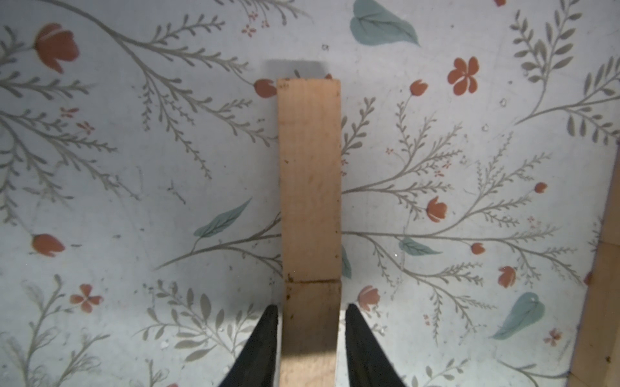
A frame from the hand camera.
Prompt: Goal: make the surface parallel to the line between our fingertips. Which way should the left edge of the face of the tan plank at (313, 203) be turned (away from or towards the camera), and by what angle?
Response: Turn it away from the camera by 5 degrees

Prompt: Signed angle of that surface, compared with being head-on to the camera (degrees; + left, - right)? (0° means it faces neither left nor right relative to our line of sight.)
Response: -6

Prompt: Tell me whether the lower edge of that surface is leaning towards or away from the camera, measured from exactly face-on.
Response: Away

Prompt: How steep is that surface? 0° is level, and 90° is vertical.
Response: 1 degree

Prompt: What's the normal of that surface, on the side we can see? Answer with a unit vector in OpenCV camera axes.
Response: x=0.09, y=0.14, z=-0.99

